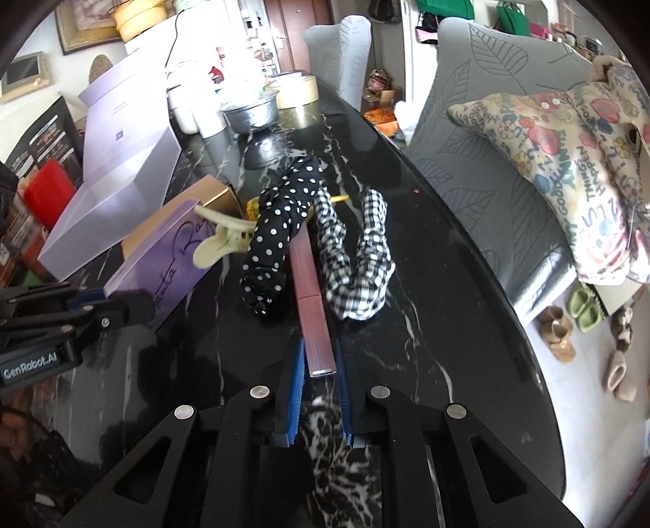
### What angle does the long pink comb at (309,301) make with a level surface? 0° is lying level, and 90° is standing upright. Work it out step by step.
Ends: upper (295,226); lower (324,375)
Axis, lower to upper (right, down, forward): [-0.21, -0.84, 0.50]
Up: [-0.12, -0.61, -0.78]
Result: 8°

